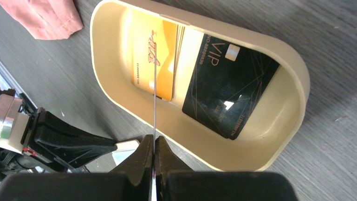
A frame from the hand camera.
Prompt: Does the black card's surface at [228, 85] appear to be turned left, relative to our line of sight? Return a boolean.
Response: true

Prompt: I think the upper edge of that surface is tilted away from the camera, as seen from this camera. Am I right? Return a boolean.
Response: false

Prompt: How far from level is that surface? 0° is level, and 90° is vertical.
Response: 1 degree

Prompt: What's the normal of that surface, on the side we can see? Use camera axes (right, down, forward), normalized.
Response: (-0.54, 0.37, -0.76)

